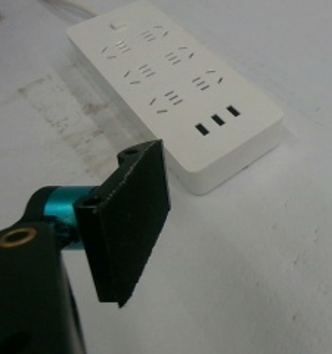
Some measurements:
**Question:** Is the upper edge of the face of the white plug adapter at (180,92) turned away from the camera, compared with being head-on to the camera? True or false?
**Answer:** true

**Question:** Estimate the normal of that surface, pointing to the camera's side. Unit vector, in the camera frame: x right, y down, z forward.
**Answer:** x=-0.23, y=-0.55, z=-0.80

